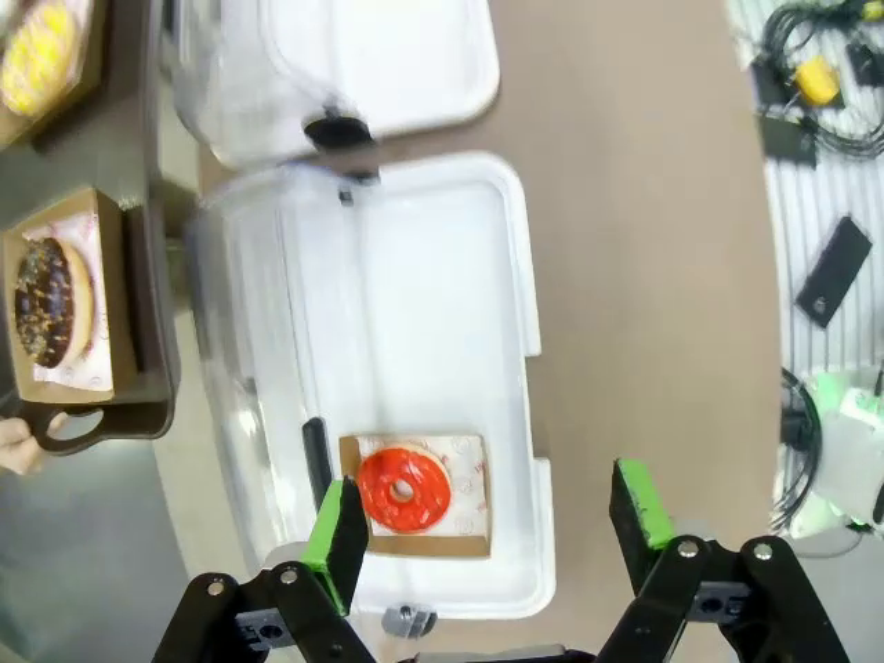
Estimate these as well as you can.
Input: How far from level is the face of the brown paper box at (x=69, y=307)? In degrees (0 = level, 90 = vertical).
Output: 1 degree.
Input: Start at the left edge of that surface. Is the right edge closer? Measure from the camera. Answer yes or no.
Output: Yes.
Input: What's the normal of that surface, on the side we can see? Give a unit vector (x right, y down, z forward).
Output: (-0.17, 0.12, -0.98)
